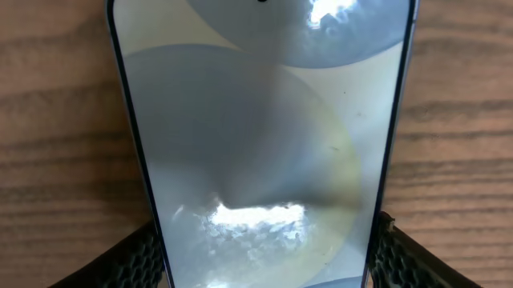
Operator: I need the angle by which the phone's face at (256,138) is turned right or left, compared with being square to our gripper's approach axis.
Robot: Right by 2°
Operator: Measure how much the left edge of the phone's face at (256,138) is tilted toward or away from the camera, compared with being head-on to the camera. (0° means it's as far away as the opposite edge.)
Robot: Toward by 2°
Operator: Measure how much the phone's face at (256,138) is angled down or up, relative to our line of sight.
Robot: Down by 20°
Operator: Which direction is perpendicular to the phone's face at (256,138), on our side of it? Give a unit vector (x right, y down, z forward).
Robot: x=0.03, y=0.36, z=-0.93
